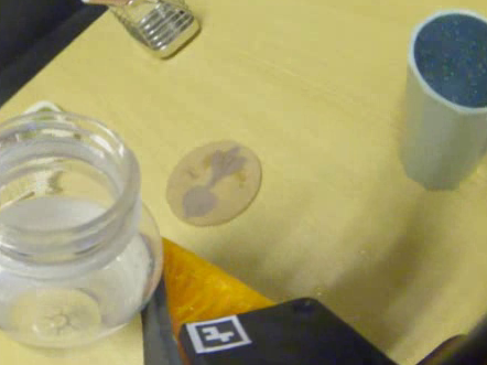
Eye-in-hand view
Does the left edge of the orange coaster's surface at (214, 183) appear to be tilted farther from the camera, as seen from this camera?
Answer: yep
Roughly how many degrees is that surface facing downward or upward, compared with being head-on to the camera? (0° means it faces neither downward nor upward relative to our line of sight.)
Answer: 27 deg upward
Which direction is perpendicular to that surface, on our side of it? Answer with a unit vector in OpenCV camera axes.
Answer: x=-0.20, y=-0.43, z=-0.88
